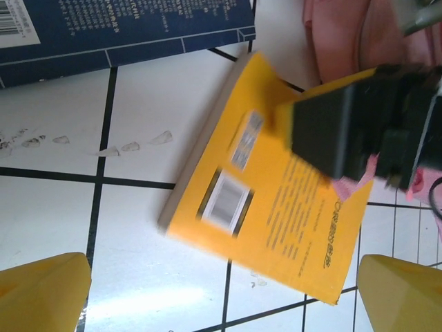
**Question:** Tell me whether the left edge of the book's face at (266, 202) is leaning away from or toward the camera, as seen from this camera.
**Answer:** Toward the camera.

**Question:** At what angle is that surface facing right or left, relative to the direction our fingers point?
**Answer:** 38° right.

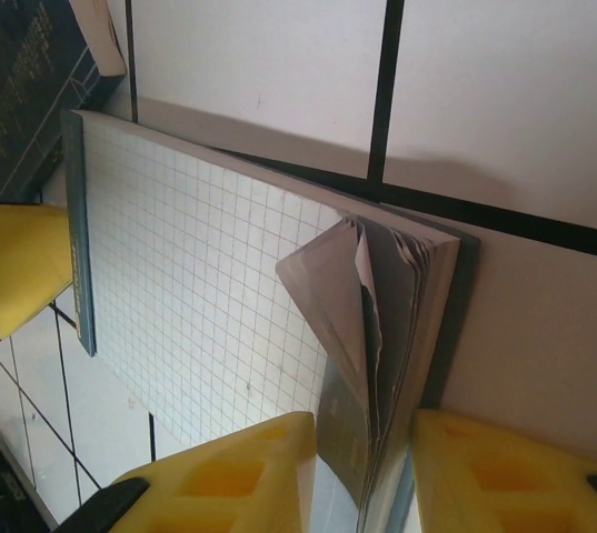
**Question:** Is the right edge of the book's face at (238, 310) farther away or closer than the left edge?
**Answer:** Closer.

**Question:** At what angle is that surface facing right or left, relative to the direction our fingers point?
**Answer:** 39° left.

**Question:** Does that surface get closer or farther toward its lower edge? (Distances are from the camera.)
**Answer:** Farther.

